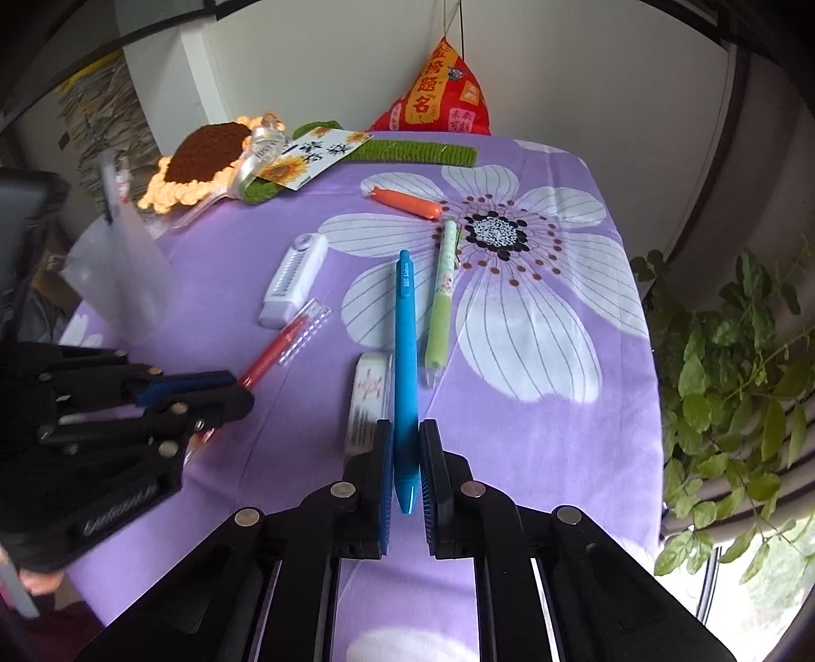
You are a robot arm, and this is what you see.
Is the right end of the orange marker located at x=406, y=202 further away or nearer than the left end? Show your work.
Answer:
Ends: right x=441, y=214; left x=370, y=192
Axis, left to right (right, down, forward): x=0.79, y=0.46, z=-0.41
Result: nearer
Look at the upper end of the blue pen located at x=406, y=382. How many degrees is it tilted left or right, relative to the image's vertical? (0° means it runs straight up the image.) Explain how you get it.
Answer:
Ends: upper x=406, y=250; lower x=406, y=514
Result: 0 deg
